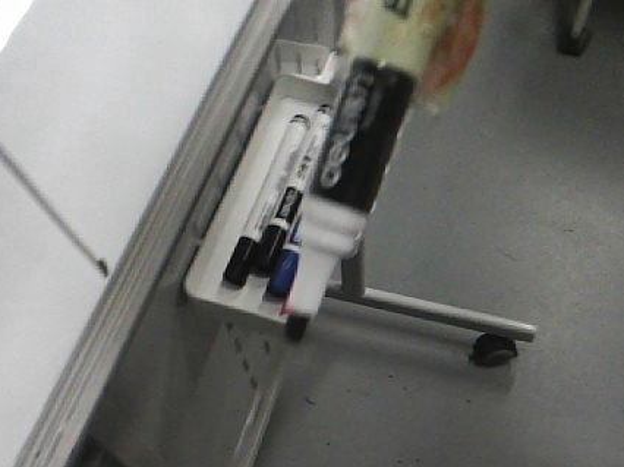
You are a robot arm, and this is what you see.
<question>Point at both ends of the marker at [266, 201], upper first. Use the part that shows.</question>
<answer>[302, 114] and [231, 284]</answer>
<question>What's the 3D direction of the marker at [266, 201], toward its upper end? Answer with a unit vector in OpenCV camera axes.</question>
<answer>(0.30, -0.80, 0.52)</answer>
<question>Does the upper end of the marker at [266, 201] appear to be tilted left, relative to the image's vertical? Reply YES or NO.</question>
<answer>NO</answer>
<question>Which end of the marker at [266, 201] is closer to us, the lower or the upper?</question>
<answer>lower</answer>
